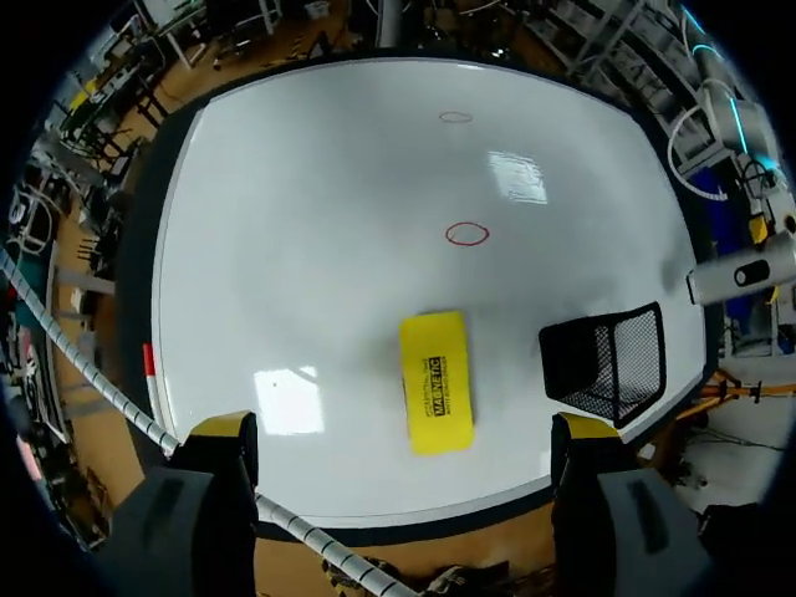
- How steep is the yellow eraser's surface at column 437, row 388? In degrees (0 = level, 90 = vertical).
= 3 deg
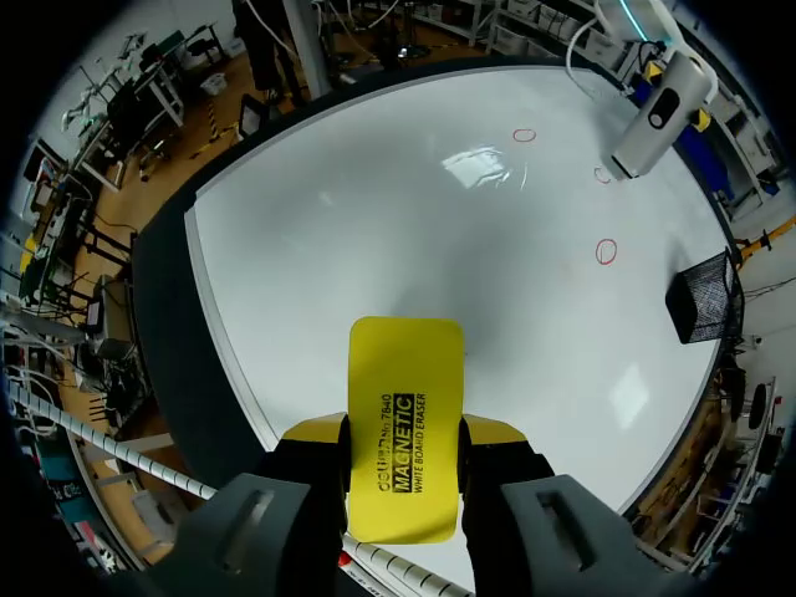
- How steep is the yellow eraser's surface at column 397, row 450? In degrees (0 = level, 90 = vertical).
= 5 deg
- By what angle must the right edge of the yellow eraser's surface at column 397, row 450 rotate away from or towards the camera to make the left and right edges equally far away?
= Turn it 1 deg towards the camera
